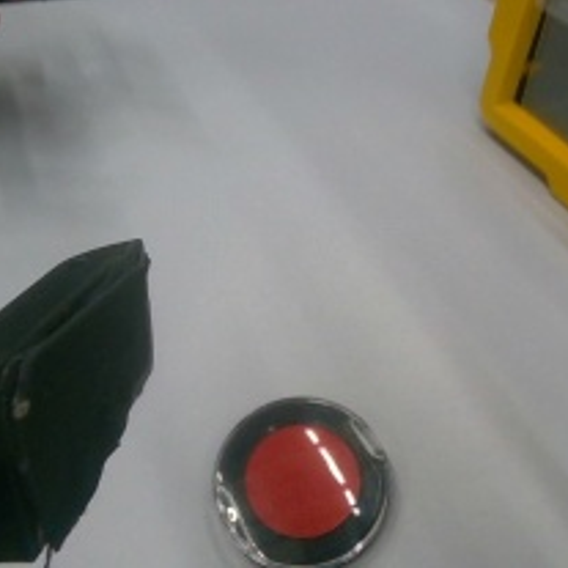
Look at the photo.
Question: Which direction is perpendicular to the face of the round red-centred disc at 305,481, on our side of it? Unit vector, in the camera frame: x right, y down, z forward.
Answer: (0.00, -0.63, -0.78)

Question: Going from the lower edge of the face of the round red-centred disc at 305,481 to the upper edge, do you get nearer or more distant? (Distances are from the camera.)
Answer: more distant

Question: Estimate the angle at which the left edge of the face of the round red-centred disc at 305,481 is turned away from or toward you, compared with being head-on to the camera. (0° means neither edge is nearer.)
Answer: 1° toward

